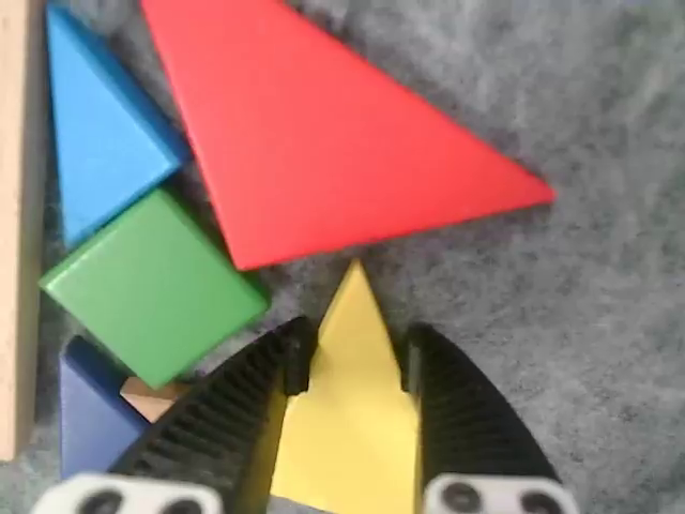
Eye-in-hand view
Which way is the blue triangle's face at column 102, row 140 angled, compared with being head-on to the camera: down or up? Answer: Down.
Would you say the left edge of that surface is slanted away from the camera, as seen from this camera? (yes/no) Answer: Yes.
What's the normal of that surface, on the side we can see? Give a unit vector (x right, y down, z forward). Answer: [-0.08, 0.42, -0.91]
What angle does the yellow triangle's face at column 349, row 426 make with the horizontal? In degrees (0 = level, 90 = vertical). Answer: 1°.
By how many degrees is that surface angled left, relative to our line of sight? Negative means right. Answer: 2
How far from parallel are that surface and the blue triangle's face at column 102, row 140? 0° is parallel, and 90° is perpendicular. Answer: 2°.
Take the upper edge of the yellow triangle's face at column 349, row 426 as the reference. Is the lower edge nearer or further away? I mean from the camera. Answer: Further away.
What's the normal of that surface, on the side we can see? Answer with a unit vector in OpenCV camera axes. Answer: [-0.04, 0.41, -0.91]
